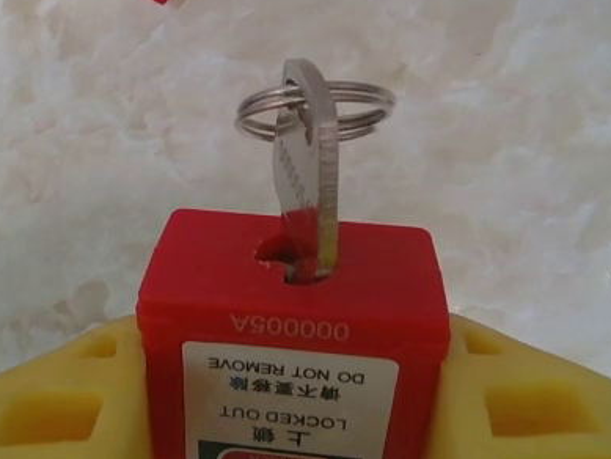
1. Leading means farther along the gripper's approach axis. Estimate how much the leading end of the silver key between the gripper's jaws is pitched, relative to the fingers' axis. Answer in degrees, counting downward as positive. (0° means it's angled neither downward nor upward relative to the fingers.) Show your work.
Ends: upper [311, 60]; lower [308, 282]
Axis, lower to upper (right, down, forward): [0.02, -0.98, -0.18]
Fingers: [-0.06, -0.58, 0.81]
Result: -65
